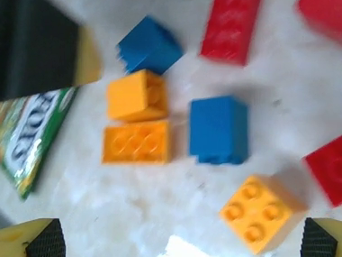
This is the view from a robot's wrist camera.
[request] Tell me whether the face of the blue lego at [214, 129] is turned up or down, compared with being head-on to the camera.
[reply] up
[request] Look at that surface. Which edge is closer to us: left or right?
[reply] the right edge
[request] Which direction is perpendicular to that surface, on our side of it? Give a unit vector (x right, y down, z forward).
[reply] (-0.57, -0.15, -0.81)
